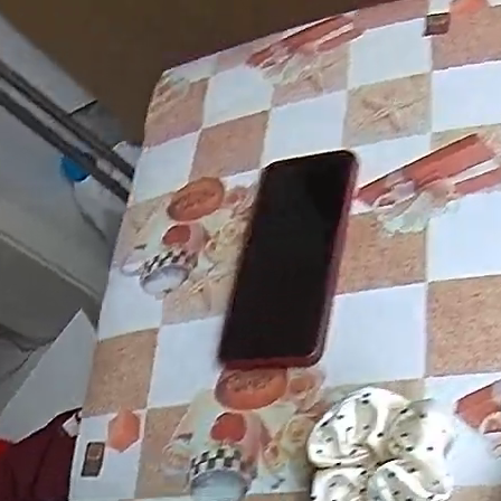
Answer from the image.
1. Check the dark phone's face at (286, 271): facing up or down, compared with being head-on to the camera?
Up.
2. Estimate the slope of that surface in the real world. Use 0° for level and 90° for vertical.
1 degree.
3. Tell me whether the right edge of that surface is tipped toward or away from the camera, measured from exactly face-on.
Toward.
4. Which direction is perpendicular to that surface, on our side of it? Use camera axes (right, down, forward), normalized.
[-0.50, -0.49, -0.71]
